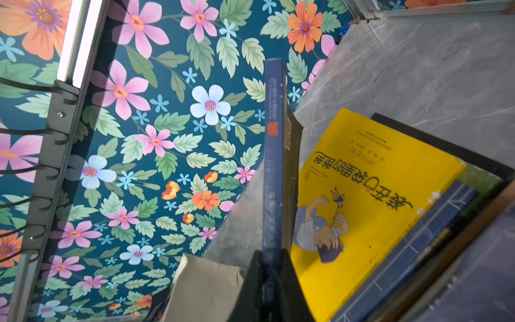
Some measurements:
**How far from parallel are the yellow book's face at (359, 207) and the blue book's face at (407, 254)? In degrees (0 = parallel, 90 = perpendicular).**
8 degrees.

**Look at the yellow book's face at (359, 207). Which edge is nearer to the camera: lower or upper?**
Lower.

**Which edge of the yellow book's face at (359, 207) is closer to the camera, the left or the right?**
Right.

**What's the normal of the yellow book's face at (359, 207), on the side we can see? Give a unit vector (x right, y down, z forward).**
[-0.79, -0.30, -0.53]

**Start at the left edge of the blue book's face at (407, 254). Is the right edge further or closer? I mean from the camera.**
Closer.

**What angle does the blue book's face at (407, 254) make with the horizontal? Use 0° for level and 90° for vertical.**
10 degrees.

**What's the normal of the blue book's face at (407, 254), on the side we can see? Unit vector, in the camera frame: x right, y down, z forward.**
[-0.73, -0.22, -0.64]

